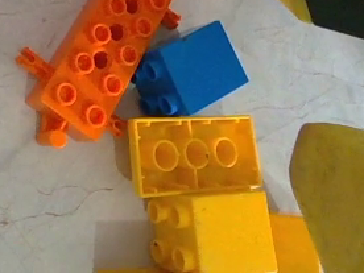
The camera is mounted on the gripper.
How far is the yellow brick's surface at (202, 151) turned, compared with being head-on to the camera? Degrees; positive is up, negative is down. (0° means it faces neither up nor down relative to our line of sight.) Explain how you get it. Normal (right, down, forward): x=0.54, y=-0.03, z=-0.84
Result: 1
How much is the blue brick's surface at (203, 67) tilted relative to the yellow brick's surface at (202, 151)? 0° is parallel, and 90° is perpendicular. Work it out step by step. Normal (right, down, forward): x=0.56, y=-0.05, z=-0.83
Other normal: x=0.54, y=-0.03, z=-0.84
Result: 2 degrees
